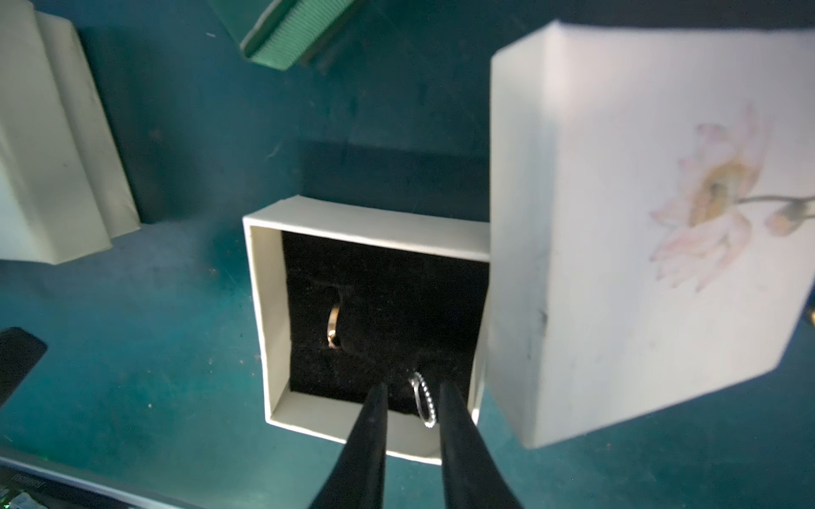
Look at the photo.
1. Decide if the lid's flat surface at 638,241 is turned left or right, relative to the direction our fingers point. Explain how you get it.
Normal (right, down, forward): [0.21, 0.25, -0.95]
Fingers: [0.00, -0.47, 0.88]
Result: Right
